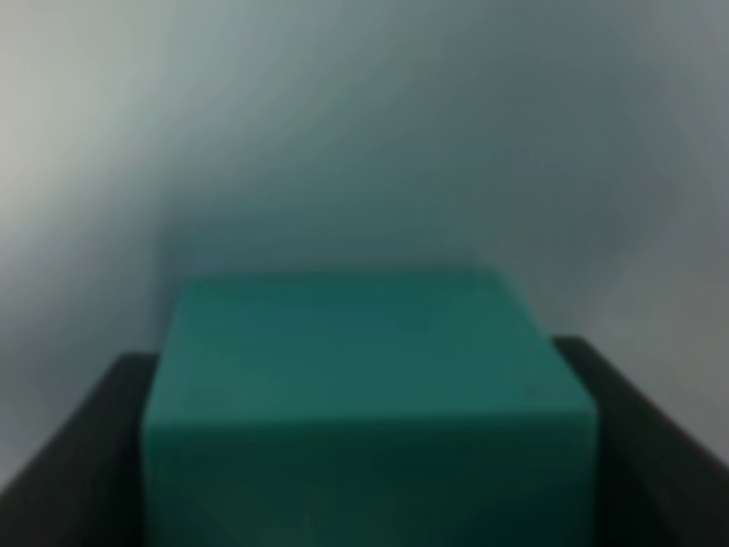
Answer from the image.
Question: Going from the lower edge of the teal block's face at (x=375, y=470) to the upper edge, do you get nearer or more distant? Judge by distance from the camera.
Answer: nearer

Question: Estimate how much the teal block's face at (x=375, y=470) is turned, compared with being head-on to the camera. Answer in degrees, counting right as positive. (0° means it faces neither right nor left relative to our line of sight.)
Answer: 7

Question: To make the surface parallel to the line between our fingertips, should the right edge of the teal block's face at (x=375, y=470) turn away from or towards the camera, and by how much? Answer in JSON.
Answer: {"turn": "towards", "degrees": 1}

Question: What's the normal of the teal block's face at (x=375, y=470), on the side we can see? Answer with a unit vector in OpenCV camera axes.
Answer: x=0.11, y=0.30, z=-0.95

